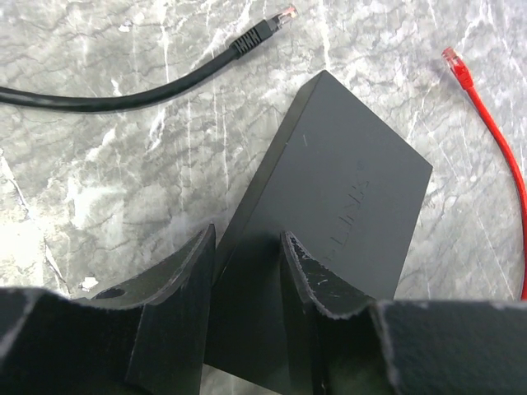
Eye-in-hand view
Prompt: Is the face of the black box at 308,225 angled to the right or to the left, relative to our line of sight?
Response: To the right

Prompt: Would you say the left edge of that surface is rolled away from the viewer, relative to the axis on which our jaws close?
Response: No

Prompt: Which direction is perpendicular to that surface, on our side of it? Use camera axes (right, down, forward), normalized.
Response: x=0.42, y=-0.10, z=-0.90

